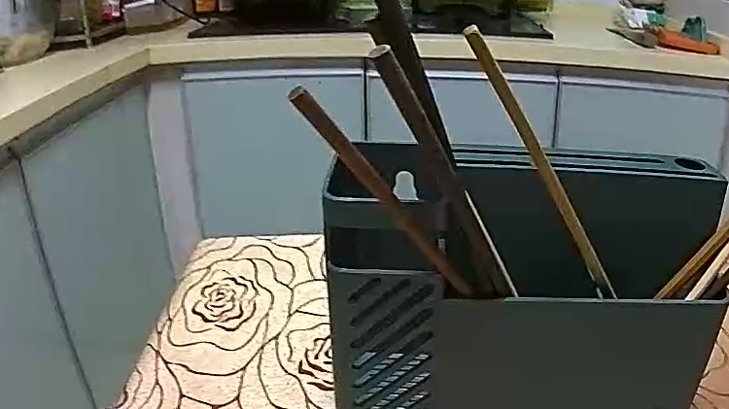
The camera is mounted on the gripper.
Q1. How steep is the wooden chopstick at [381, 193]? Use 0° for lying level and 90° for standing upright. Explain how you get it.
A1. Ends: lower [469, 298]; upper [293, 88]
Axis, upper to lower (right, down, forward): [0.55, 0.63, 0.55]
Up: [-0.02, -0.91, -0.41]
Result: 54 degrees

